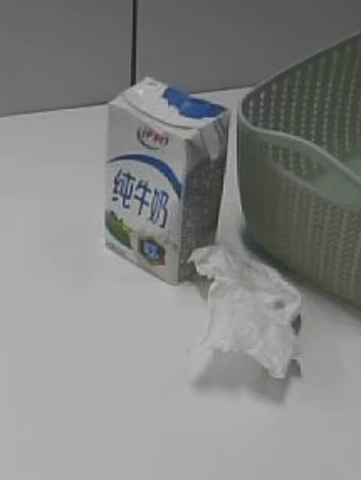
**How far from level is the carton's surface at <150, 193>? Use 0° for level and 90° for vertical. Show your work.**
Normal (right, down, forward): (-0.65, 0.38, -0.66)
Up: (0.06, -0.79, -0.61)
Result: 86°

